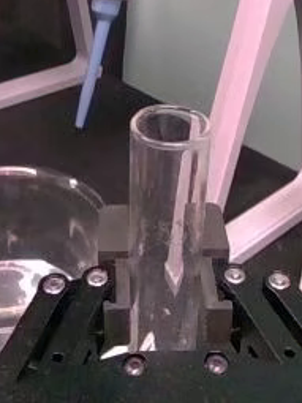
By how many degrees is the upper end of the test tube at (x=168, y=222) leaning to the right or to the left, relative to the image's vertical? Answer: To the right by 2 deg.
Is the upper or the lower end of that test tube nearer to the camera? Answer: The upper end.
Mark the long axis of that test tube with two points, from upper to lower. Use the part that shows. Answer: (x=172, y=106) and (x=163, y=351)
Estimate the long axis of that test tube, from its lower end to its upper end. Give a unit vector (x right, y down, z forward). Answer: [0.03, -0.86, -0.50]
